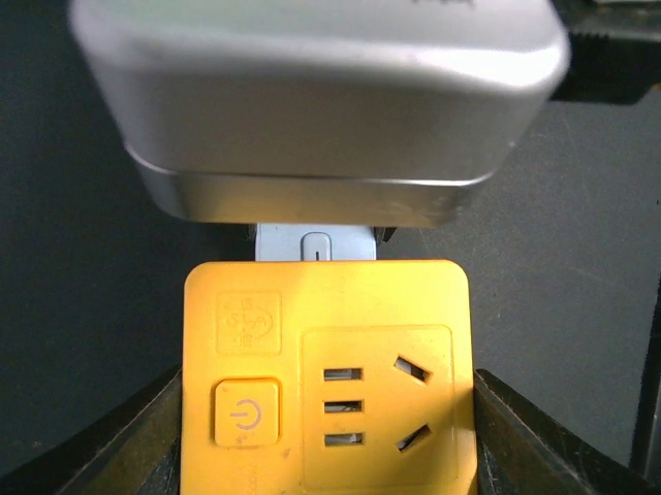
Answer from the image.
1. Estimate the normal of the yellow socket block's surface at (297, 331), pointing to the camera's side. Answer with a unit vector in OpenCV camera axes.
[0.06, -0.11, -0.99]
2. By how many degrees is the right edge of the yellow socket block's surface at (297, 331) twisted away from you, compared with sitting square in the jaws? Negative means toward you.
4
